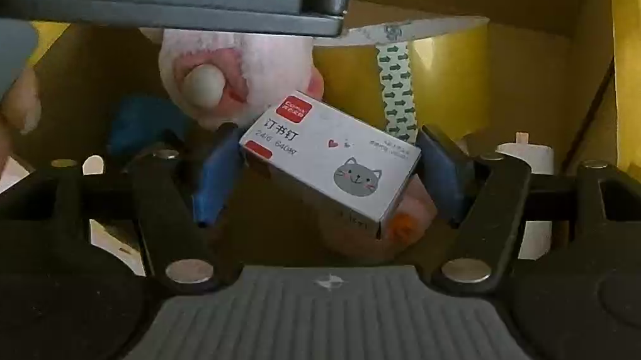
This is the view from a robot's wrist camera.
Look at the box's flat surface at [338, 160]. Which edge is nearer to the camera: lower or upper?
Lower
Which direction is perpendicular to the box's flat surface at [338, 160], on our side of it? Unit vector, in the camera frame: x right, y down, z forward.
(-0.03, -0.44, -0.90)
